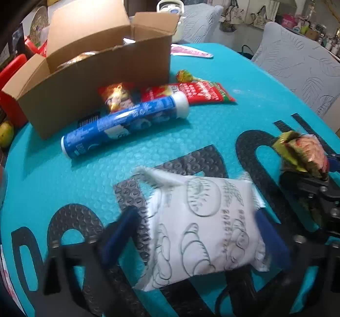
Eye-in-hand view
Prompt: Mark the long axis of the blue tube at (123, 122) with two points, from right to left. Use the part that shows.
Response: (188, 103) and (62, 150)

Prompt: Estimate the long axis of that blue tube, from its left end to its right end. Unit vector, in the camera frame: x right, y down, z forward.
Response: x=0.92, y=-0.35, z=0.19

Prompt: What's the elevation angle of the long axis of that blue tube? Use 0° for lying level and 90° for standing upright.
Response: 1 degree

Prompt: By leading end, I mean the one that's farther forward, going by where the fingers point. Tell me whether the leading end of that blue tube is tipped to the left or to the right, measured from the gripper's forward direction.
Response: To the right

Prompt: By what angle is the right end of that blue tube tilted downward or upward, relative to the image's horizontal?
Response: 21 degrees upward

